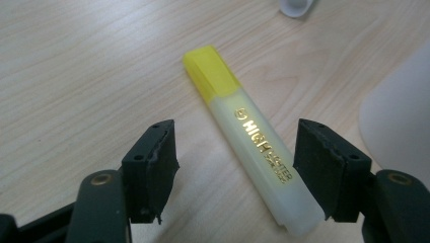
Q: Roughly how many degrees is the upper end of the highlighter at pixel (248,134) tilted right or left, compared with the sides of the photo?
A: 31° left.
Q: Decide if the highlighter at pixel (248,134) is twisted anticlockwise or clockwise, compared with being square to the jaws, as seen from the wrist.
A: Anticlockwise.
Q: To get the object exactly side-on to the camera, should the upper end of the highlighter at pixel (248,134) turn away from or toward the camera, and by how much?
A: Turn it 21° toward the camera.
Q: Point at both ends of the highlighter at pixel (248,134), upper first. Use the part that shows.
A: (196,46) and (307,231)
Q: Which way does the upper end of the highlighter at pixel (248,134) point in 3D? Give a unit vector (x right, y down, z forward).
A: x=-0.43, y=-0.81, z=0.40
